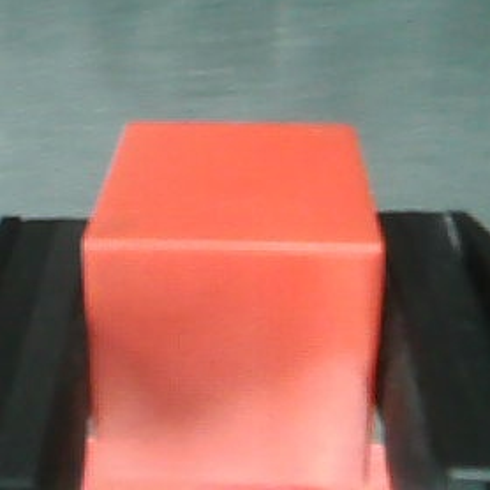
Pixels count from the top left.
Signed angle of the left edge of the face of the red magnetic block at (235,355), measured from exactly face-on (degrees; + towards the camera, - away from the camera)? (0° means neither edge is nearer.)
-1
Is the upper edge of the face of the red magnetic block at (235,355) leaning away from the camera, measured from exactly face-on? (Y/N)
N
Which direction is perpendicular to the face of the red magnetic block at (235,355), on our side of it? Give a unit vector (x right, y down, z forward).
x=0.00, y=0.53, z=-0.85
